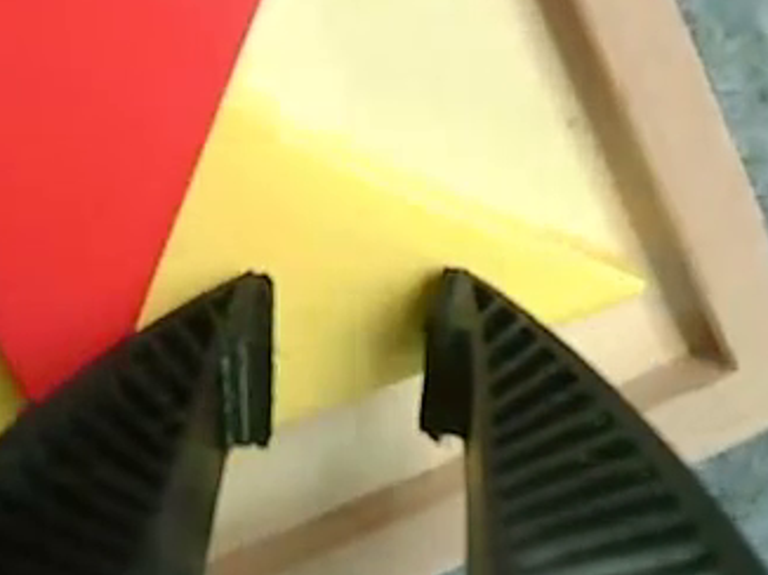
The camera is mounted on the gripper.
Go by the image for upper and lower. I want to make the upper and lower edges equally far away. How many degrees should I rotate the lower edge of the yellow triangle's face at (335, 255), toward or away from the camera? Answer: turn it 23 deg toward the camera
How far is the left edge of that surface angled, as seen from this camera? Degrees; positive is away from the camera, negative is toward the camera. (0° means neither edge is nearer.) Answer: -4
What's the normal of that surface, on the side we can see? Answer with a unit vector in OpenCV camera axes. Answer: (0.11, 0.41, -0.90)
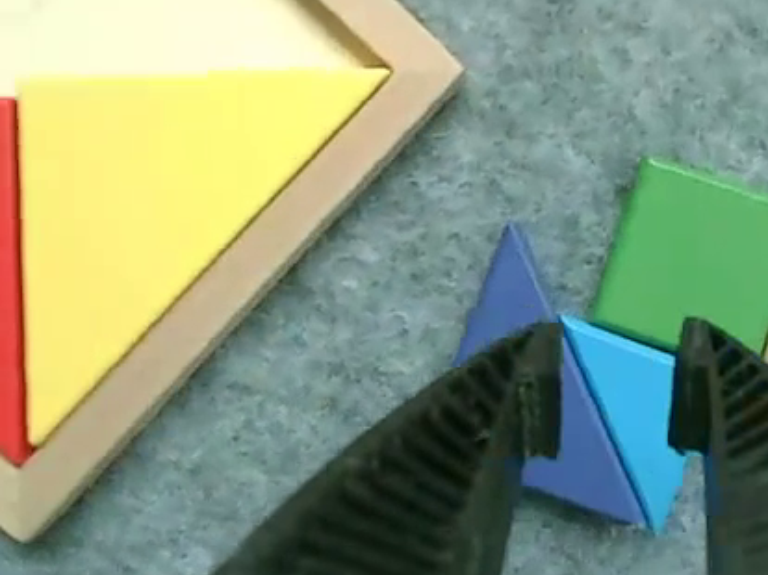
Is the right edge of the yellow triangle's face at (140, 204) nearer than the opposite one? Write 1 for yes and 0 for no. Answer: 1
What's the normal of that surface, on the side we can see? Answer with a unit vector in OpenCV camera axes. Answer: (-0.18, 0.10, -0.98)
